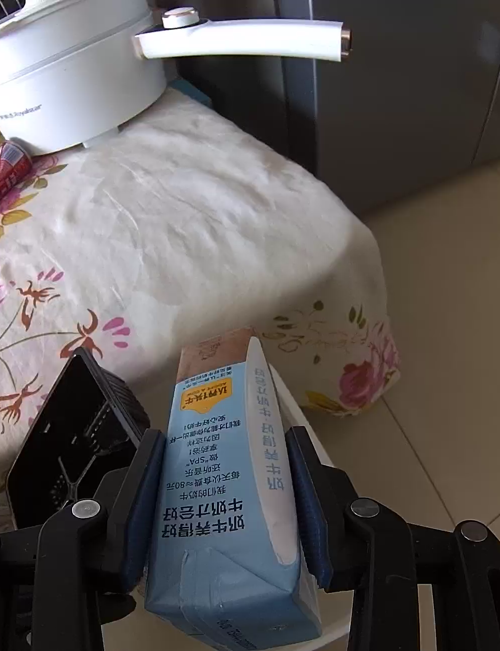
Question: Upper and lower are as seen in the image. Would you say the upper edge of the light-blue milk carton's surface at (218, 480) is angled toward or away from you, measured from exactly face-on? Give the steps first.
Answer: Normal (right, down, forward): x=-0.26, y=-0.82, z=-0.51
Result: Away.

